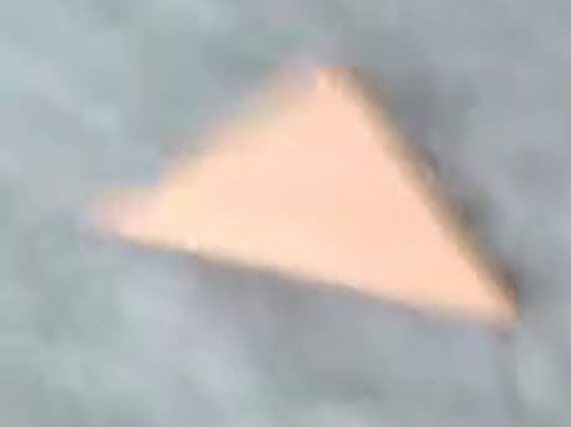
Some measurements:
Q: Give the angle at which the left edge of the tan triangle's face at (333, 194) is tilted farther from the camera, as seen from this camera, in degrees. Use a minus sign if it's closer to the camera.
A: 13
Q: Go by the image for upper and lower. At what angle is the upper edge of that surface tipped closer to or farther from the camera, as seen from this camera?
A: 1 degree closer.
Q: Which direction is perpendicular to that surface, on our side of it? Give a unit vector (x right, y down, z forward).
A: (-0.26, 0.04, -0.97)
